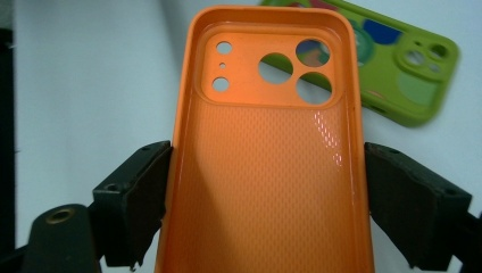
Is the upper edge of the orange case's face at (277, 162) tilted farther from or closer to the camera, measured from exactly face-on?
Farther

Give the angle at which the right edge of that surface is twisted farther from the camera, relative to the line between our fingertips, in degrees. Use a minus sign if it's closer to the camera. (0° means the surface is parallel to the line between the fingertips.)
-1

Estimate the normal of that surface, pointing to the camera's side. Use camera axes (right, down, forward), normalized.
x=-0.01, y=-0.32, z=-0.95

